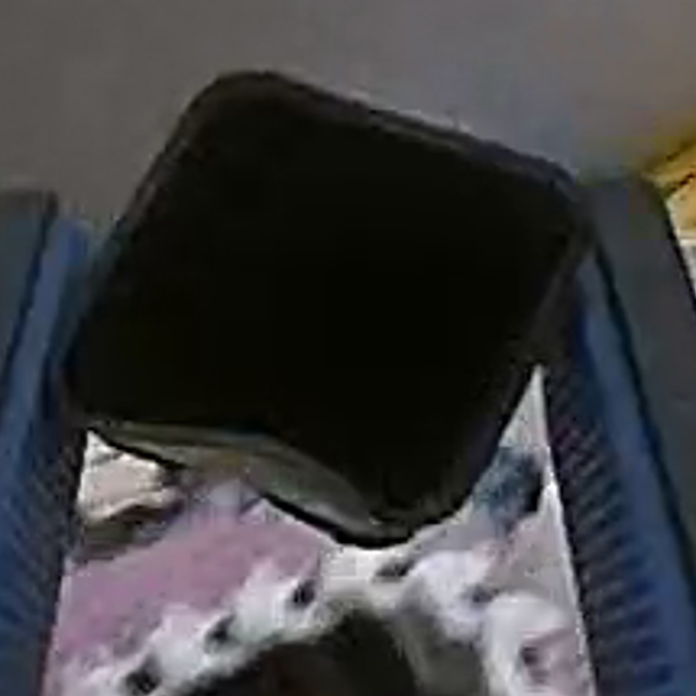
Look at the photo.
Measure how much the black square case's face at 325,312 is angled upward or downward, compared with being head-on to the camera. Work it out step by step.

Normal (right, down, forward): x=-0.04, y=0.26, z=-0.97
Result: 14 degrees down.

